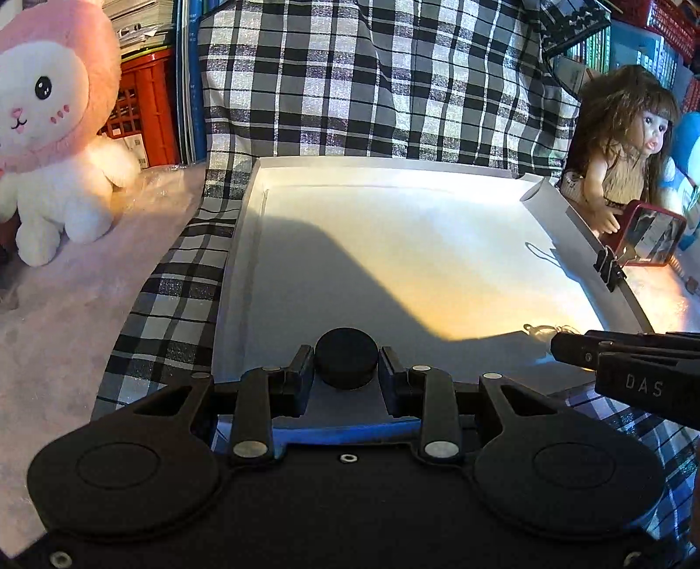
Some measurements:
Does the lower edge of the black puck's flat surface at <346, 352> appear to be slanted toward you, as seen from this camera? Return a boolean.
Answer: True
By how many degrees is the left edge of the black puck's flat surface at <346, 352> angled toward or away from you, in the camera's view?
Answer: 3° toward me
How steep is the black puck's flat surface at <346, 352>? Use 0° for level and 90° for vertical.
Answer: 3°
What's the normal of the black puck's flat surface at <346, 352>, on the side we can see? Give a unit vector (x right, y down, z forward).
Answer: (0.06, -0.62, -0.78)
